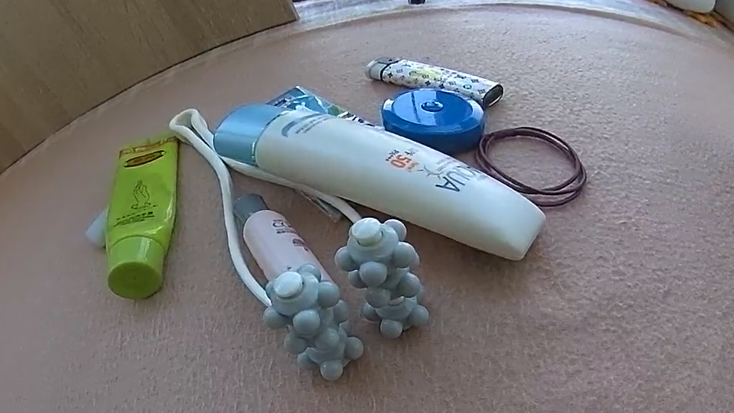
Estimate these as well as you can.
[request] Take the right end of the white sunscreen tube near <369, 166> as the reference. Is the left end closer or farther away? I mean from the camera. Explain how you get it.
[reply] Ends: left <191, 124>; right <537, 239>
Axis, right to left (right, down, forward): [-0.85, -0.33, 0.41]
Result: Farther away.
